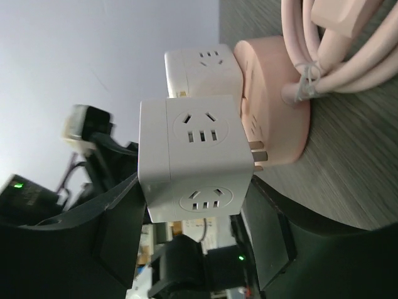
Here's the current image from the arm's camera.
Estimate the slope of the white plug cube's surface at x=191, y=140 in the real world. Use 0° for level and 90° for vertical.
86°

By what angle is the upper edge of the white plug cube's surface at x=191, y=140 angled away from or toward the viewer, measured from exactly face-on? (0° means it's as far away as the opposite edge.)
39° away

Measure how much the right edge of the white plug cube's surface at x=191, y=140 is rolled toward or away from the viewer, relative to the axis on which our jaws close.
1° away

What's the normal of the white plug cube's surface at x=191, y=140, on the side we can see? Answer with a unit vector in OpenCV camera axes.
(0.02, -0.59, -0.80)

